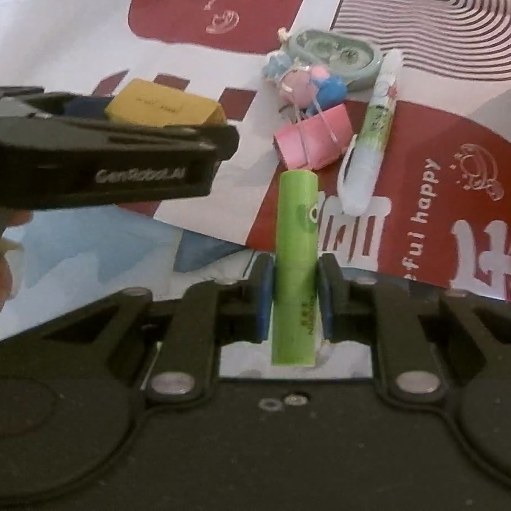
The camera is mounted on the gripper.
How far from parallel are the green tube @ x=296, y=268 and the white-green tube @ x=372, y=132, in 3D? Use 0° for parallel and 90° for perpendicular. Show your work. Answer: Ends: upper x=298, y=170; lower x=293, y=366
Axis, lower to upper (right, down, forward): (0.06, -0.97, 0.22)
Other ends: upper x=397, y=49; lower x=346, y=215
Other axis, lower to upper: (0.38, -0.89, 0.27)
Result: 19°.
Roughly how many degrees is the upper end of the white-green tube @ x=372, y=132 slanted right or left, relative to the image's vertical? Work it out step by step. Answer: Ends: upper x=397, y=49; lower x=346, y=215
Result: Right by 17°.
